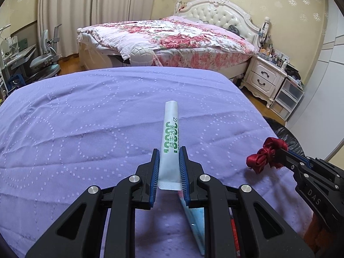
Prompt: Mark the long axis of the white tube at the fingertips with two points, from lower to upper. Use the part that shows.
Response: <168, 190> and <171, 100>

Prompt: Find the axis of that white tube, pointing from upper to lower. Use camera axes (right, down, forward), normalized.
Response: (-0.02, 0.82, -0.58)

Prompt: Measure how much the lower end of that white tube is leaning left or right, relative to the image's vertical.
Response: left by 2 deg

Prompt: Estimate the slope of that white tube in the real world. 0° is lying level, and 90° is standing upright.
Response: 6 deg

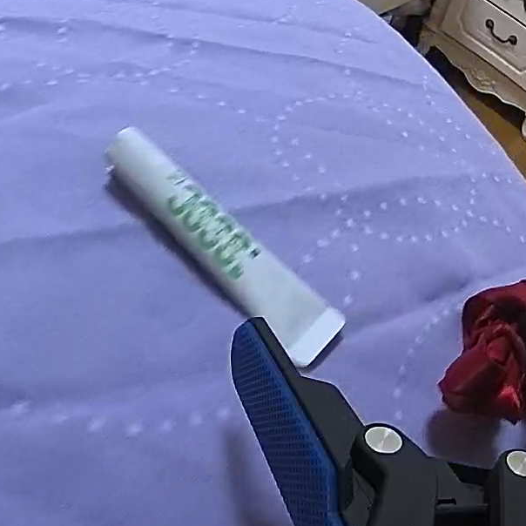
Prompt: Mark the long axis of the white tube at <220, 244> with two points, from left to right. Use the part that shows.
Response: <111, 142> and <325, 349>

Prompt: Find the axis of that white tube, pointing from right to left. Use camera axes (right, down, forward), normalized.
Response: (-0.72, -0.68, 0.11)

